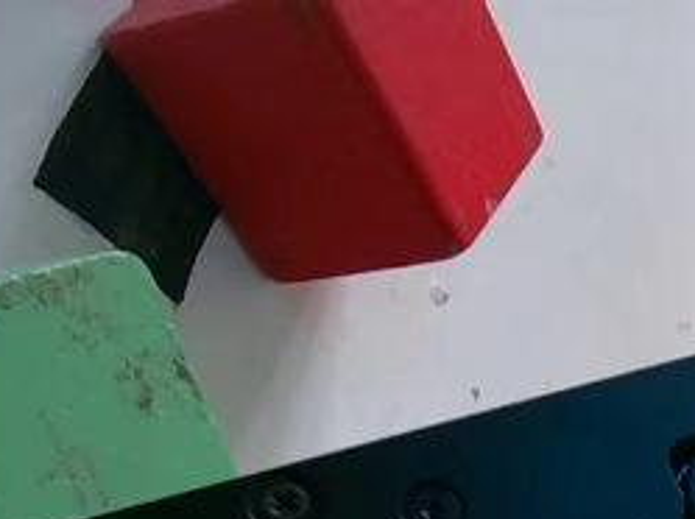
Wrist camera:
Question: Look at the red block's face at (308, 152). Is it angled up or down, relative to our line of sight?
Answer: down

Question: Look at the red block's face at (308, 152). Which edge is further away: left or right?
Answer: the left edge

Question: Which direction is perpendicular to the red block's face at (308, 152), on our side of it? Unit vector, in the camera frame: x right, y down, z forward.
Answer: [-0.45, 0.56, -0.69]

